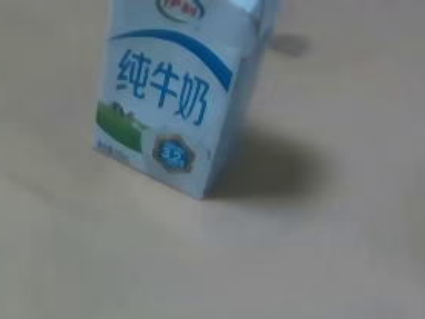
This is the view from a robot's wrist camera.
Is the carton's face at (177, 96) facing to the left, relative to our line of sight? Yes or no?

Yes

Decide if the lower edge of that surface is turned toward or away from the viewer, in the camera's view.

Away from the viewer

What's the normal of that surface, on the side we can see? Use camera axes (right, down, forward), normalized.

[-0.44, 0.56, -0.70]

